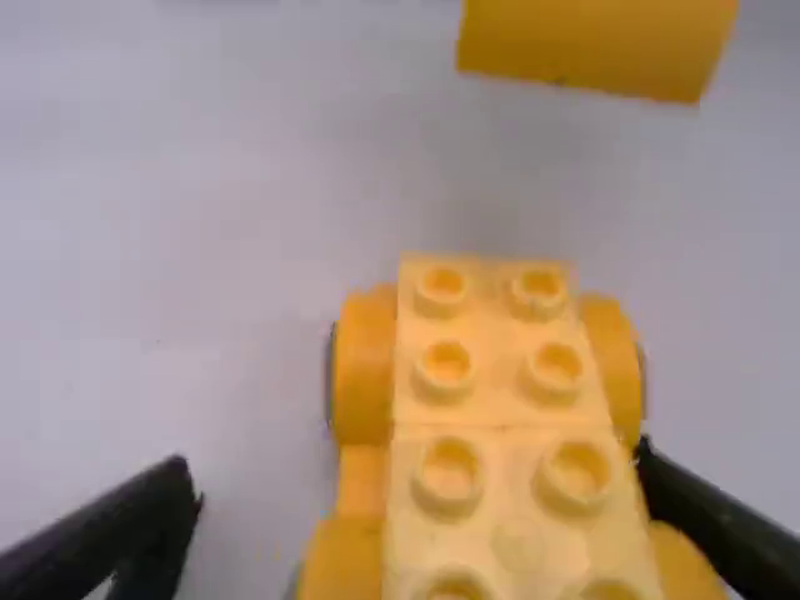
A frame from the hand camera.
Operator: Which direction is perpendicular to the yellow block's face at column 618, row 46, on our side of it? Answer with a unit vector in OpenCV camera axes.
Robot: [-0.09, 0.66, -0.74]
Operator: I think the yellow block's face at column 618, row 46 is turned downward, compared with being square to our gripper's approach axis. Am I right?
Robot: yes
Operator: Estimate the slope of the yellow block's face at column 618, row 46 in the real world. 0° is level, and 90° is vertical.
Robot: 84 deg
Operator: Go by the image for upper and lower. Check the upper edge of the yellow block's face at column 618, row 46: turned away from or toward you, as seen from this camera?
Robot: toward
